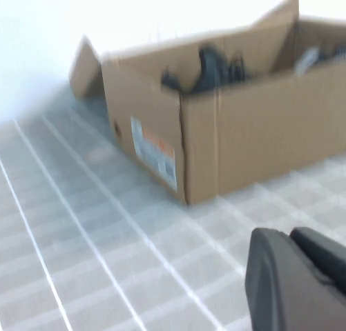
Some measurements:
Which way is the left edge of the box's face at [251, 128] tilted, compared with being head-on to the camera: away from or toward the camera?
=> Toward.
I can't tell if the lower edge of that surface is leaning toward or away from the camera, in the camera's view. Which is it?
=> Away.
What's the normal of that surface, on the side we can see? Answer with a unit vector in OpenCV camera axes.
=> [0.47, 0.45, -0.76]
